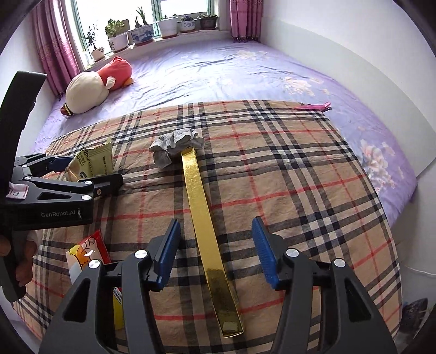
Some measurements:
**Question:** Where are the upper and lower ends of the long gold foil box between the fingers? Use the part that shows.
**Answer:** (x=186, y=148) and (x=234, y=336)

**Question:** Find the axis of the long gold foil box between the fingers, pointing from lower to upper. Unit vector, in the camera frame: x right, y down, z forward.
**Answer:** (-0.25, -0.76, 0.60)

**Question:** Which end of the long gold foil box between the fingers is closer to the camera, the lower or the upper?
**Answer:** Lower.

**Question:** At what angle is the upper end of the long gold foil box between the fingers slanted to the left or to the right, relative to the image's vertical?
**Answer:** 14 degrees left.

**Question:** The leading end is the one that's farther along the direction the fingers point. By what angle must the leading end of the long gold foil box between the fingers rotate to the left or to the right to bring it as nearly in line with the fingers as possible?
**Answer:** Turn it 18 degrees right.

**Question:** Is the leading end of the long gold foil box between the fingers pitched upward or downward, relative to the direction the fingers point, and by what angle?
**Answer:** 38 degrees up.

